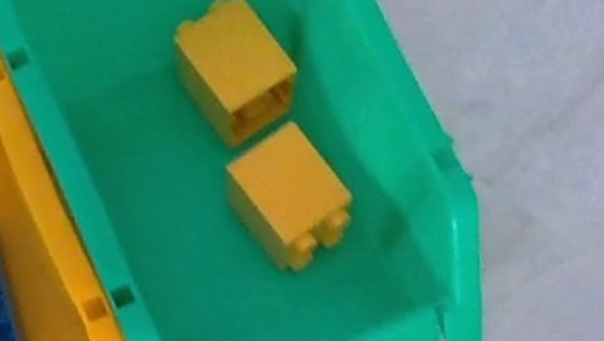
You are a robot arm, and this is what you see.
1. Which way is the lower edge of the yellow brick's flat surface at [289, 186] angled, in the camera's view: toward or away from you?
Toward
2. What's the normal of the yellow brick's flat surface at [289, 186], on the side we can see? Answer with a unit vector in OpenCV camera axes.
(0.12, -0.44, -0.89)
